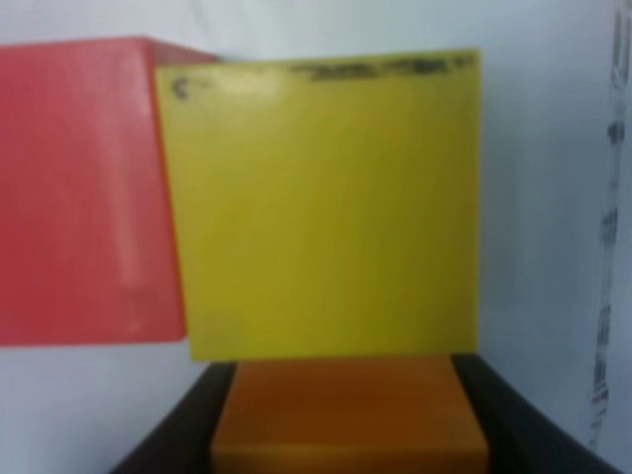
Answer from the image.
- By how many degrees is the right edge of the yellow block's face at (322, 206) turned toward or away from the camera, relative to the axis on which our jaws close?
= Toward by 4°
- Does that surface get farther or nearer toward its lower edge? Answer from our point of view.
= Farther
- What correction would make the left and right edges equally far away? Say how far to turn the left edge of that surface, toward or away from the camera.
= Turn it toward the camera by 2°
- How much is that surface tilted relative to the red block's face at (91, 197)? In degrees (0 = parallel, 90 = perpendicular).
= 9°
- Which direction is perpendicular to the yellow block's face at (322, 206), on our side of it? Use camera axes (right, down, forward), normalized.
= (-0.04, 0.26, -0.96)
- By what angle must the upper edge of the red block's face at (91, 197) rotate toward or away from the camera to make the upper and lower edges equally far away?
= Turn it away from the camera by 9°
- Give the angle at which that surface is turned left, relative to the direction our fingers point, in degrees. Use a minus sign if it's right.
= -4
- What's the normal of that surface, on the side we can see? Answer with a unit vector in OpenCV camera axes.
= (0.10, 0.21, -0.97)
